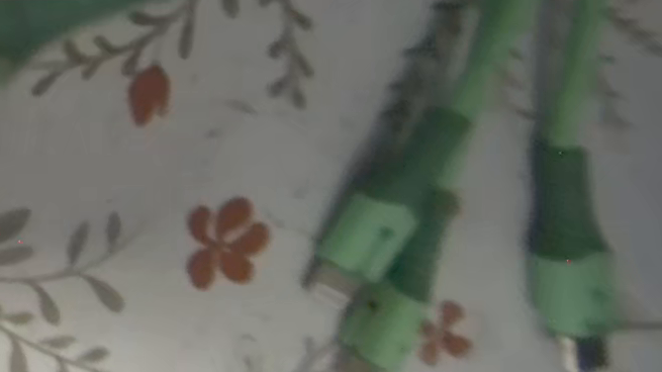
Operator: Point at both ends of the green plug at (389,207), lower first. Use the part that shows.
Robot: (323,295) and (460,114)
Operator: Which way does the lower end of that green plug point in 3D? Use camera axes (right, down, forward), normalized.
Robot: [-0.53, 0.85, 0.03]
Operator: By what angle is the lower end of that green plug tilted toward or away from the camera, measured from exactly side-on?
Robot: 1° away from the camera
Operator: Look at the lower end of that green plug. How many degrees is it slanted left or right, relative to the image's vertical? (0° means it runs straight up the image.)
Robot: 37° left
